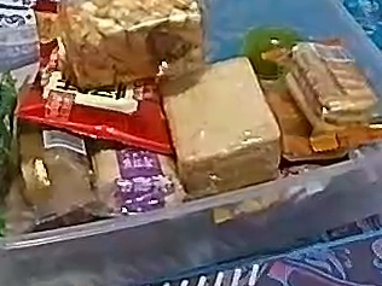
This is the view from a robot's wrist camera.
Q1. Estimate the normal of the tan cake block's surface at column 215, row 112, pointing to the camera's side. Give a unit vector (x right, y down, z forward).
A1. x=-0.16, y=-0.68, z=-0.72

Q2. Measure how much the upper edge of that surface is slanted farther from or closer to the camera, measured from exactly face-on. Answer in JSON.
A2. {"direction": "farther", "degrees": 46}

